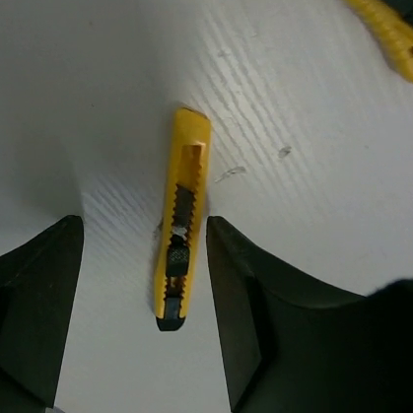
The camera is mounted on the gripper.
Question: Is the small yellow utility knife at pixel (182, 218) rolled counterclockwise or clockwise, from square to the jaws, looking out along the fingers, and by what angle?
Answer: CW by 6 degrees

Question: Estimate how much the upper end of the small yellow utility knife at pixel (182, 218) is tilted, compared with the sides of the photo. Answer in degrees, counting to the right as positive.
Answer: 7

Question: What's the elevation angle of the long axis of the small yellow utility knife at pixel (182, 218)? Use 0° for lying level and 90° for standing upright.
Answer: 3 degrees

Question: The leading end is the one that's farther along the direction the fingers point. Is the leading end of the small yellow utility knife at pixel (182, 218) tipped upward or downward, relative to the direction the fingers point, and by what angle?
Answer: Up by 66 degrees

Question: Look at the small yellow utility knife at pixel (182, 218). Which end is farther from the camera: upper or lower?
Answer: Lower

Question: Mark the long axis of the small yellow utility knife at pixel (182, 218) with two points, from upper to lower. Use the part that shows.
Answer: (196, 109) and (167, 331)

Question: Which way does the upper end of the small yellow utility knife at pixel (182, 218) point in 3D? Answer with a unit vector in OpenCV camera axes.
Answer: (0.14, -0.86, -0.48)

